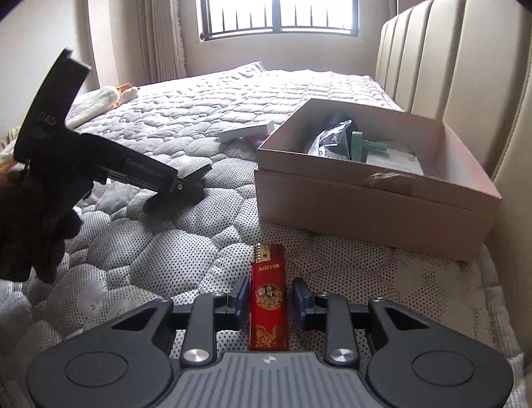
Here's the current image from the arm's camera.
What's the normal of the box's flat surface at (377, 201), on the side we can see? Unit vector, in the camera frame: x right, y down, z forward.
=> [-0.36, 0.56, -0.75]
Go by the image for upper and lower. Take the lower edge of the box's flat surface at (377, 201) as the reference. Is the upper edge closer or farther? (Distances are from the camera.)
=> closer
